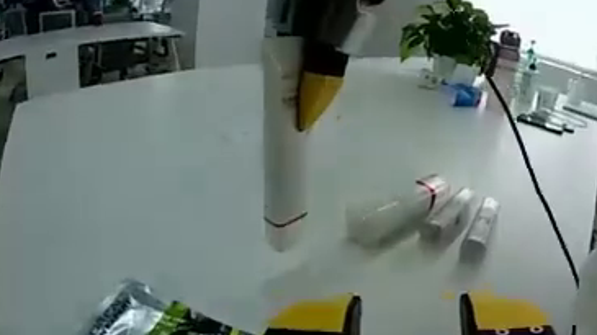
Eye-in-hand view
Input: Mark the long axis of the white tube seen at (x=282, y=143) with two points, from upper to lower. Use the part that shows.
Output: (x=280, y=38) and (x=291, y=248)
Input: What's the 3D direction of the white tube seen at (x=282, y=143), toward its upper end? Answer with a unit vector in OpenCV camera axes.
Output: x=-0.04, y=-0.88, z=-0.47
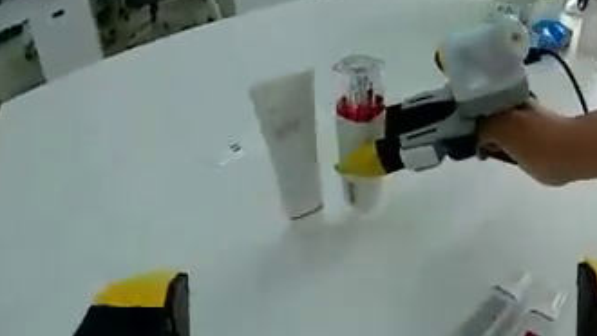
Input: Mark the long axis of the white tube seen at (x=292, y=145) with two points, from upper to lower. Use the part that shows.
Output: (x=279, y=74) and (x=308, y=216)
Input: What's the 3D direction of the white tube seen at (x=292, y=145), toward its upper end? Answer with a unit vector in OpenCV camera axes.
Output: x=-0.16, y=-0.77, z=-0.61
